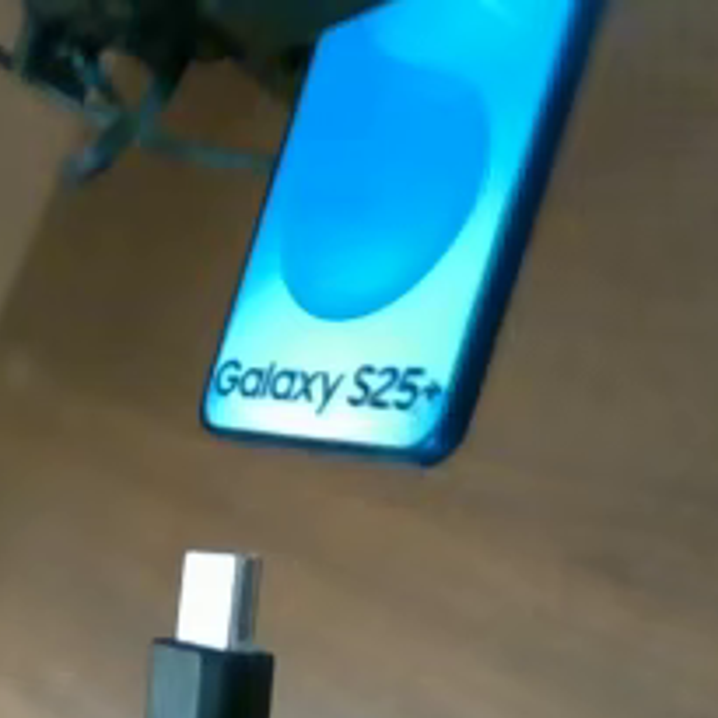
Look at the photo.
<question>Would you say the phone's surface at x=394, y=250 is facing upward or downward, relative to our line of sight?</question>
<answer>Upward</answer>
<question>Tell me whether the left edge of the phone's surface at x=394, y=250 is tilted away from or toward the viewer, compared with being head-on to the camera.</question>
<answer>Away from the viewer</answer>
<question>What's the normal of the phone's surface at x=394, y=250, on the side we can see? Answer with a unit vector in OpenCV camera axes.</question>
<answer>[-0.62, -0.36, -0.70]</answer>
